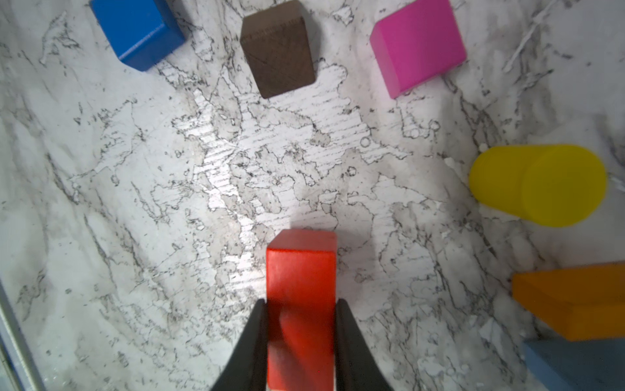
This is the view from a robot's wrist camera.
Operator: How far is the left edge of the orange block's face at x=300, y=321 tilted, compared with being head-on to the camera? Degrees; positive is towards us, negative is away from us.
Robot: -7
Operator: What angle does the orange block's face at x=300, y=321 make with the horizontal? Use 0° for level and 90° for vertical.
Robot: 6 degrees
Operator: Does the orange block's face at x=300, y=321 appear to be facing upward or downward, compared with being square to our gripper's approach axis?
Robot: Upward
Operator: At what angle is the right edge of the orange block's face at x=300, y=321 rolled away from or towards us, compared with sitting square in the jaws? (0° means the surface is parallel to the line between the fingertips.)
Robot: 6 degrees towards us
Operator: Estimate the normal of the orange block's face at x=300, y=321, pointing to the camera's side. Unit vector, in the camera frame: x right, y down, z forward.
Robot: x=-0.05, y=0.06, z=-1.00
